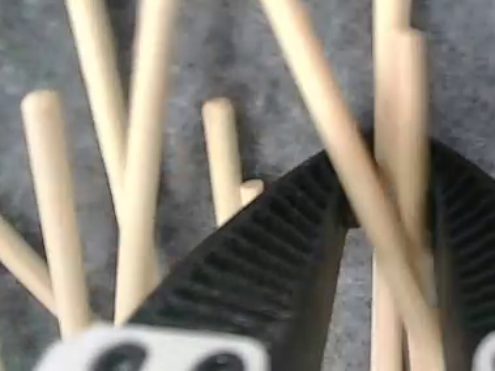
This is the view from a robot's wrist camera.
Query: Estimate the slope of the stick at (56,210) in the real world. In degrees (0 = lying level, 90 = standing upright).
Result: 2°
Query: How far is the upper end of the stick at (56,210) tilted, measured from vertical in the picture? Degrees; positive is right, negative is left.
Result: -10
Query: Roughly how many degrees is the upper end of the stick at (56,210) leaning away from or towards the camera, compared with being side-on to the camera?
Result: 26° towards
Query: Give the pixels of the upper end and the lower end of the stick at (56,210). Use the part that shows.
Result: (36,91) and (79,333)
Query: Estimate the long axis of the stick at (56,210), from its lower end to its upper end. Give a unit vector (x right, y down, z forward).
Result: x=-0.09, y=-0.89, z=-0.45
